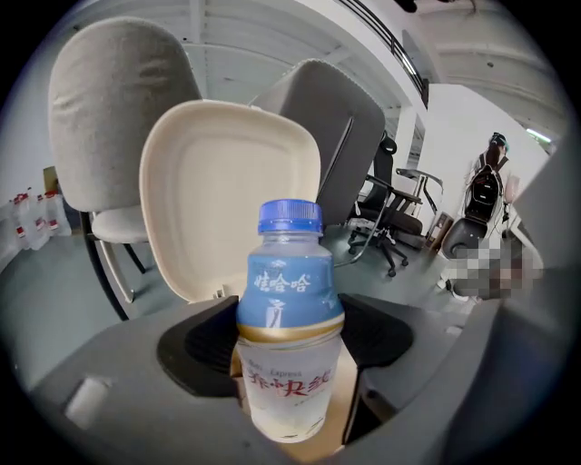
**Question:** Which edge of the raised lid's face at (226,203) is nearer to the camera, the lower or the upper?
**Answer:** upper

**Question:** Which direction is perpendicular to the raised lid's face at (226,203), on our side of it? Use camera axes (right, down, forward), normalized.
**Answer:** [0.53, 0.44, -0.72]

